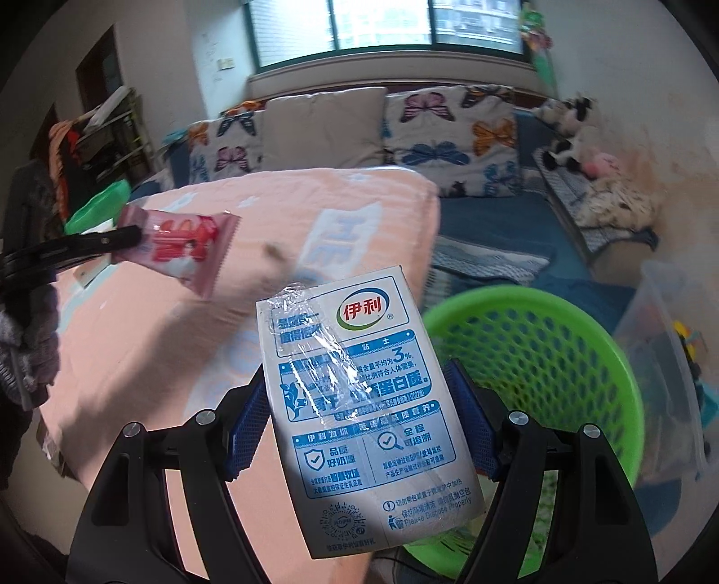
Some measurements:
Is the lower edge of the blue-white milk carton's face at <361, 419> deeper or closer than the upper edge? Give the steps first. Normal (right, down, forward): x=-0.04, y=-0.57, z=-0.82
Result: Closer.
